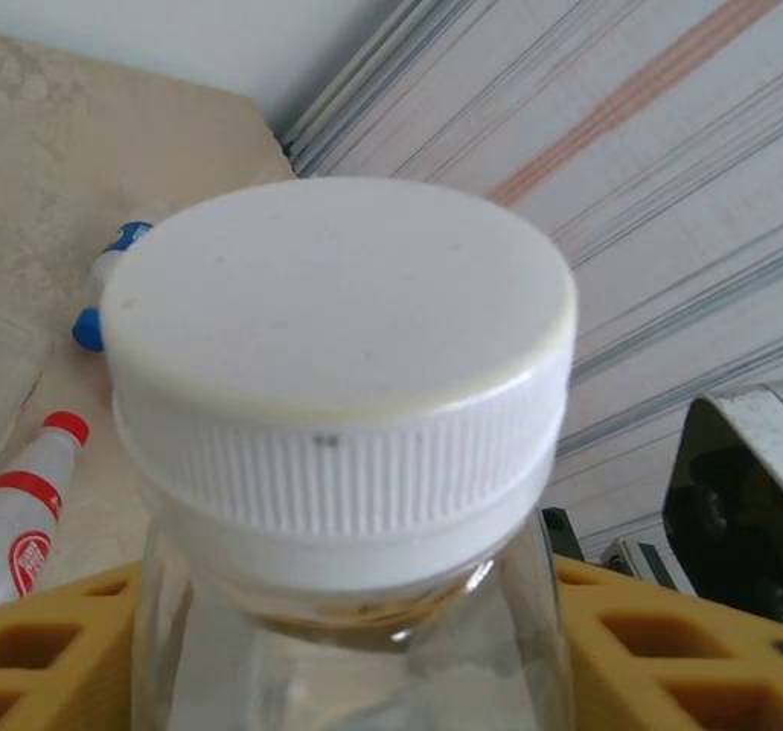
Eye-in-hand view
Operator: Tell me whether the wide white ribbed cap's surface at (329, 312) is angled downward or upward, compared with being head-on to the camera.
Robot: up
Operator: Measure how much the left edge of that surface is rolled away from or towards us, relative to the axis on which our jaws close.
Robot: 1 deg away
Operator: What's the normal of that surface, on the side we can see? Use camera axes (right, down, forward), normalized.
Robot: [0.06, -0.73, -0.68]
